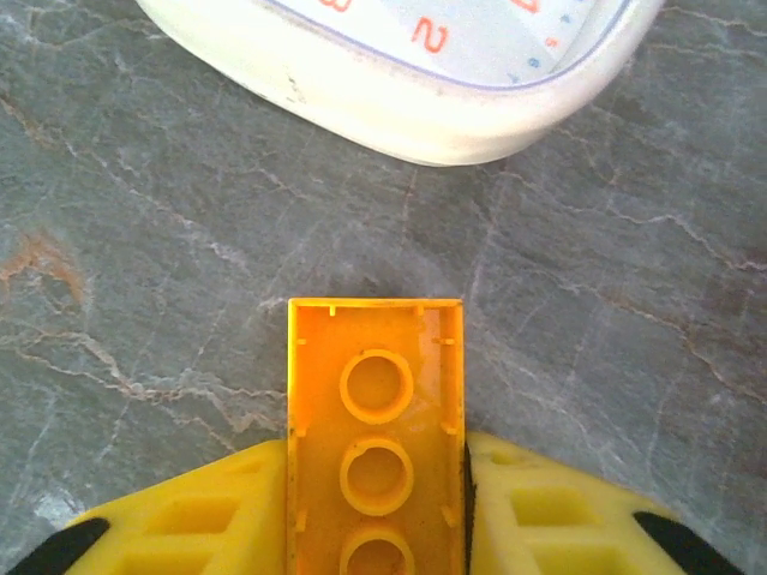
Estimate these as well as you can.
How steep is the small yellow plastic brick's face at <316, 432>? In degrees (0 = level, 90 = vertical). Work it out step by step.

Normal (right, down, forward): x=0.09, y=-0.12, z=-0.99
Up: x=0.10, y=-0.09, z=-0.99
Result: 2 degrees

